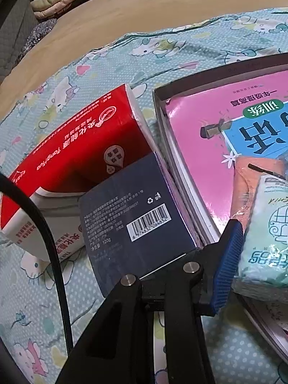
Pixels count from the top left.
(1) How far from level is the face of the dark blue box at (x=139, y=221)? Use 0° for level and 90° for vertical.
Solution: 3°
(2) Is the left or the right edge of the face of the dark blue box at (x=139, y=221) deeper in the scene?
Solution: left
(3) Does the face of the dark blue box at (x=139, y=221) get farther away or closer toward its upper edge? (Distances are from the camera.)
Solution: farther away
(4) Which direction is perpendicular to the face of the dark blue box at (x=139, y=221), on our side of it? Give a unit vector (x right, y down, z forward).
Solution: [-0.42, -0.38, -0.82]
